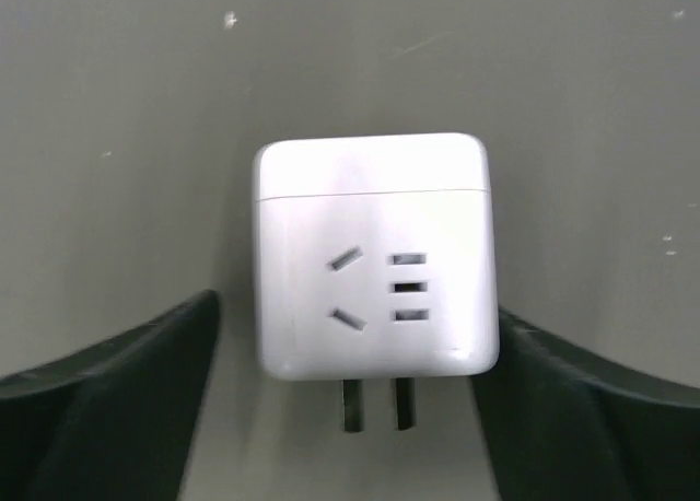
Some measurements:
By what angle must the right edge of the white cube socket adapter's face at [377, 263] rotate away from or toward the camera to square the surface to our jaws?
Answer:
turn it 5° away from the camera
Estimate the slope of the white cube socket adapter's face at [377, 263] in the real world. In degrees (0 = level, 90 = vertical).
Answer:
1°
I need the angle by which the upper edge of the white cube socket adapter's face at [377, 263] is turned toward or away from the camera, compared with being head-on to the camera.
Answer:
2° away
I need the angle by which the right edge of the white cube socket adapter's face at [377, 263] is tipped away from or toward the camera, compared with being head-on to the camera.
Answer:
0°
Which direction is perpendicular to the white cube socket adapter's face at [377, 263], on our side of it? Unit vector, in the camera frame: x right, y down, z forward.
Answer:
x=-0.06, y=-0.06, z=-1.00
